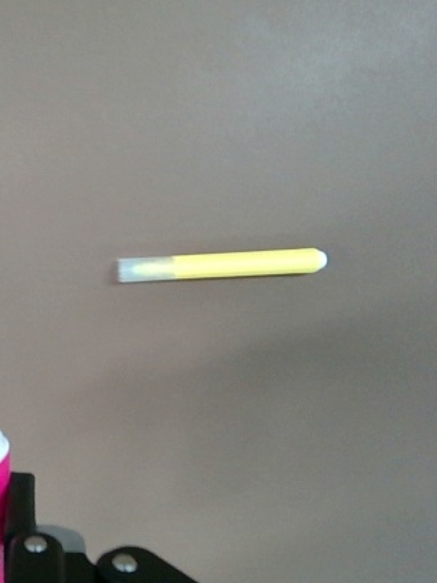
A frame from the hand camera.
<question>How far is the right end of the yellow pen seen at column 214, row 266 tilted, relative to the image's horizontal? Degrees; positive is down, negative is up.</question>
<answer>-3</answer>
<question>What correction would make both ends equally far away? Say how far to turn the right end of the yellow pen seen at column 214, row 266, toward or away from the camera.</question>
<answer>Turn it 17° toward the camera.</answer>
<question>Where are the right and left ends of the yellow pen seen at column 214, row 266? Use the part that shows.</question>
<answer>column 327, row 260 and column 115, row 272</answer>
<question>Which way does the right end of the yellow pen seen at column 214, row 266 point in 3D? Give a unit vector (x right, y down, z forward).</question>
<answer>x=0.96, y=-0.05, z=0.28</answer>
